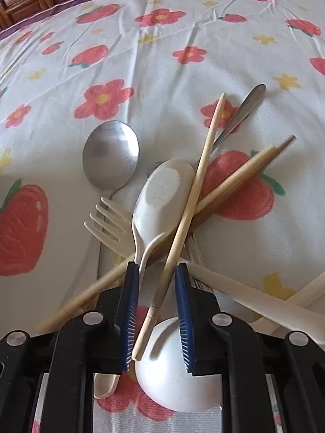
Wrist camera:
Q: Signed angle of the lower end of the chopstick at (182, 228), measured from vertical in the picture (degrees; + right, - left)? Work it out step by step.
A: Ends: lower (135, 361); upper (223, 92)
Result: -18
